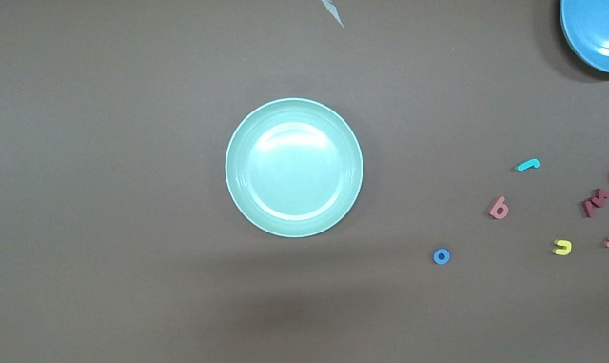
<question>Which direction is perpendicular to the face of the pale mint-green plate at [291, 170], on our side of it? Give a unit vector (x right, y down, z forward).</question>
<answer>(0.02, 0.03, -1.00)</answer>
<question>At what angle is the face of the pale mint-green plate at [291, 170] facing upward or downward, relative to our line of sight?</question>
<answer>0°</answer>
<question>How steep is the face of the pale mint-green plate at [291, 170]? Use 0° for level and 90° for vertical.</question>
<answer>1°</answer>
